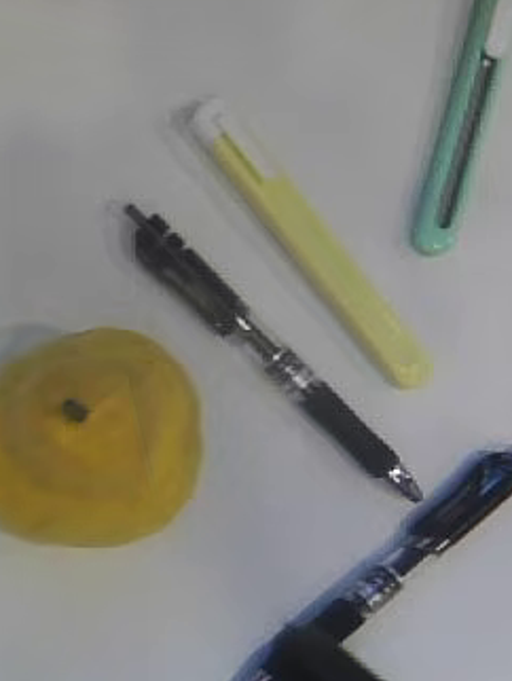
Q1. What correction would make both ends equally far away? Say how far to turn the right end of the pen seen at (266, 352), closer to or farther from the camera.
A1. Turn it closer to the camera by 9 degrees

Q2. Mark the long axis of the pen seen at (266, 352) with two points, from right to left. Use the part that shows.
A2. (420, 499) and (121, 213)

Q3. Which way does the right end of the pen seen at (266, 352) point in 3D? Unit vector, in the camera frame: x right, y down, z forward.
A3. (0.71, 0.70, 0.13)

